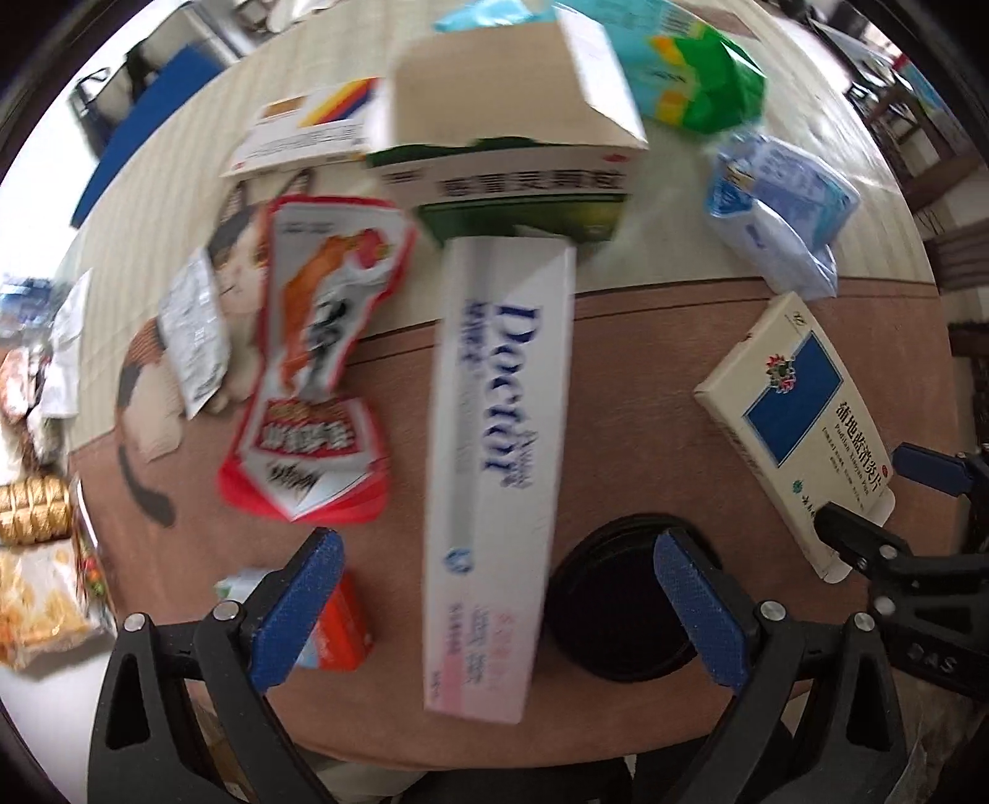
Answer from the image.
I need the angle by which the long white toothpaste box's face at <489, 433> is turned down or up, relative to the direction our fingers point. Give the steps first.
Normal (right, down, forward): (-0.11, -0.02, -0.99)
Fingers: (0.00, -0.22, 0.97)
Result: 14 degrees up
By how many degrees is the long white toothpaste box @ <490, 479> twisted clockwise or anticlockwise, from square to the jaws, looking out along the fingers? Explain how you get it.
Ends: upper <508, 234>; lower <473, 721>
Axis, lower to upper (right, down, forward): (0.07, -1.00, 0.00)
Fingers: (0.00, -0.22, 0.97)
Result: 4 degrees clockwise
